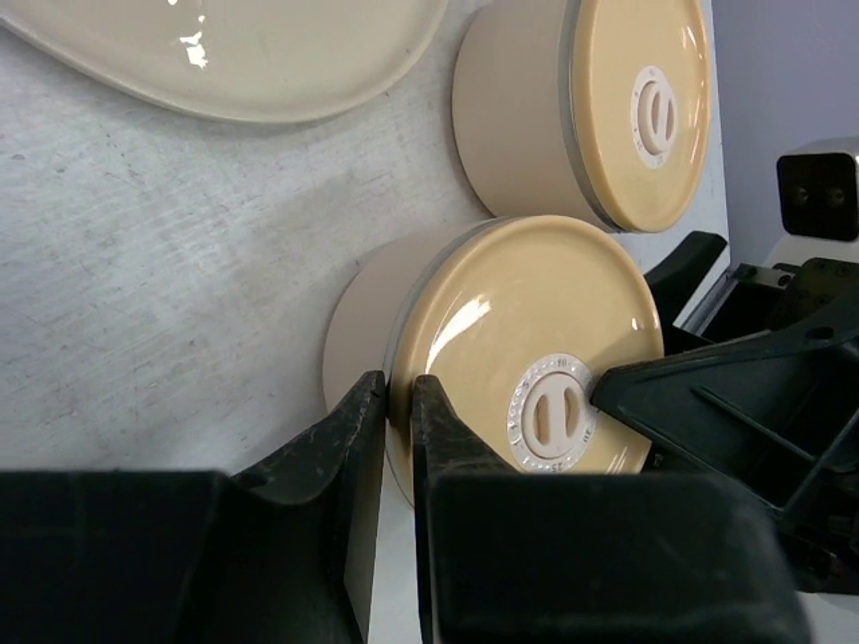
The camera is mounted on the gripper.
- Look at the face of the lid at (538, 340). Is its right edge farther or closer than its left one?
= Farther.
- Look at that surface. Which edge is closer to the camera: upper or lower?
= Upper.
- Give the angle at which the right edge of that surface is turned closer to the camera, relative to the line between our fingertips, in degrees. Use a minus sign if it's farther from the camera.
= -31
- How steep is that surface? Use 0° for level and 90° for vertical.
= 13°.
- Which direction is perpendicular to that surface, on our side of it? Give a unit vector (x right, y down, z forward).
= [0.52, 0.10, -0.85]
